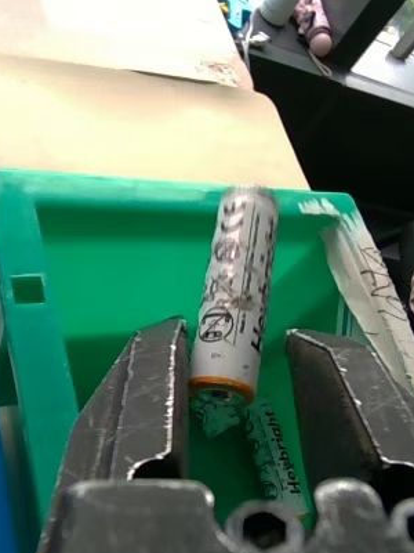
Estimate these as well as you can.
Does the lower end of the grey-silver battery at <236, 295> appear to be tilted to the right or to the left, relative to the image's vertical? Left.
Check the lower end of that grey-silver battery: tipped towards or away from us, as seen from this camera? Towards.
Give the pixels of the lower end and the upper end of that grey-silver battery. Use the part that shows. <219, 401> and <254, 186>
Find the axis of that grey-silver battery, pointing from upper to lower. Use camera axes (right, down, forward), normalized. [-0.16, 0.80, -0.58]
